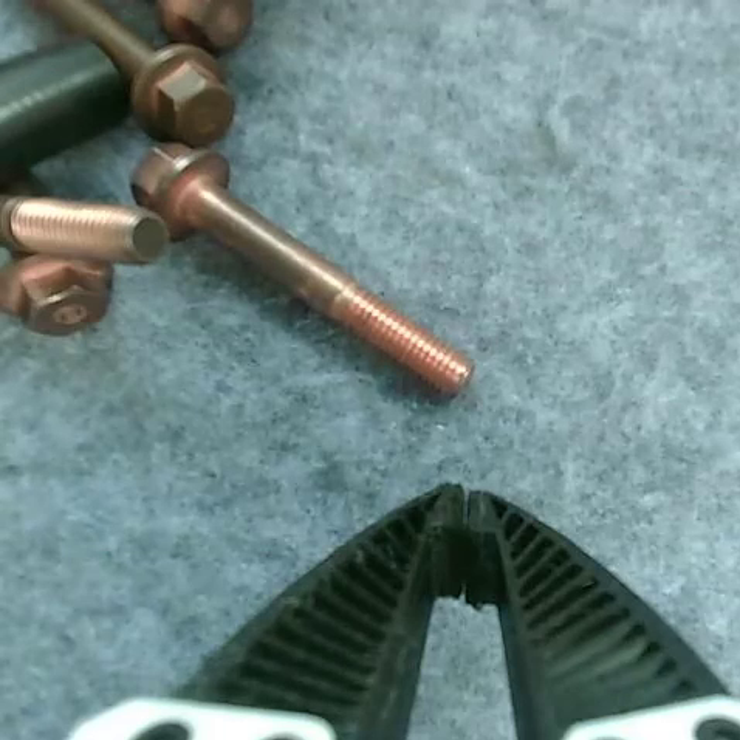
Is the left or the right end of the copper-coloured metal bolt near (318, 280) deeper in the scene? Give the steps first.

Ends: right (465, 384); left (145, 158)
Axis, left to right (right, down, forward): (0.80, 0.58, -0.14)
Result: the left end

